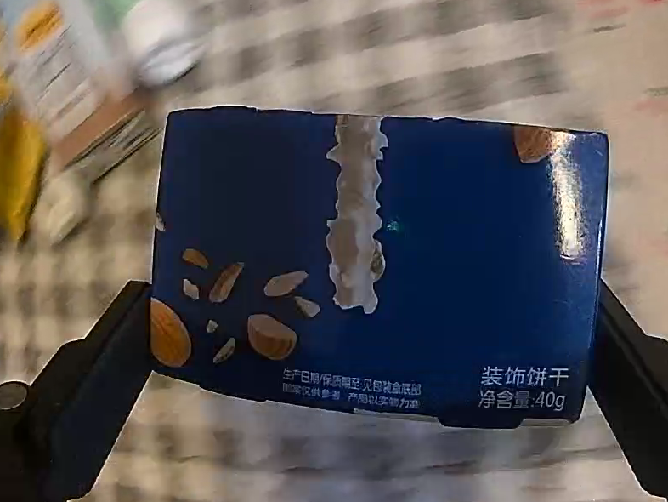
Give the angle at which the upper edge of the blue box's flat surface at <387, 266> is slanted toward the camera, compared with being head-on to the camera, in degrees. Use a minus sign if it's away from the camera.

3

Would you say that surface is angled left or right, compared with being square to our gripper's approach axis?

Left

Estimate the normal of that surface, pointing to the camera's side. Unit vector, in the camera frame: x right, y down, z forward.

[-0.20, 0.03, -0.98]

